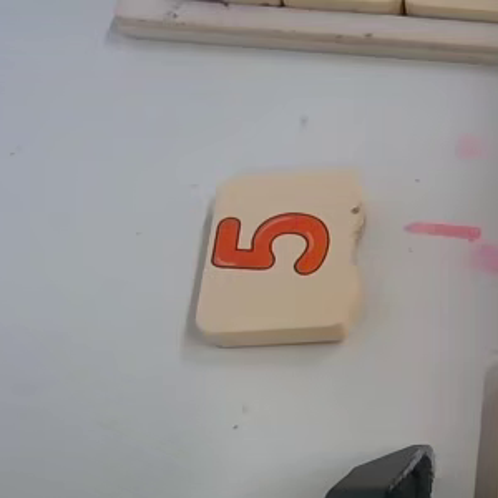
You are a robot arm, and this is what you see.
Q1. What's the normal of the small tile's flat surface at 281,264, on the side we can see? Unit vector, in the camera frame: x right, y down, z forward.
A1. (-0.28, -0.63, -0.72)

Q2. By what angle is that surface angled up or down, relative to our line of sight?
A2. 40° up.

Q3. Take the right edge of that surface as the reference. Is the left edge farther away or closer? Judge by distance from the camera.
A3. Farther away.

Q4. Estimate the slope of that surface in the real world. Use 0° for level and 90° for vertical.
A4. 2°.

